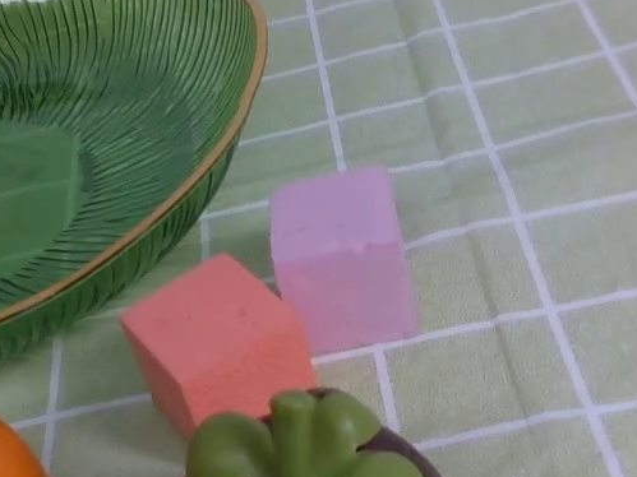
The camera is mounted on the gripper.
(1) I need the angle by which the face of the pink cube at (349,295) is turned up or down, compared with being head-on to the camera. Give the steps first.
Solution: Normal (right, down, forward): [0.09, 0.60, -0.79]
Result: Down by 40 deg.
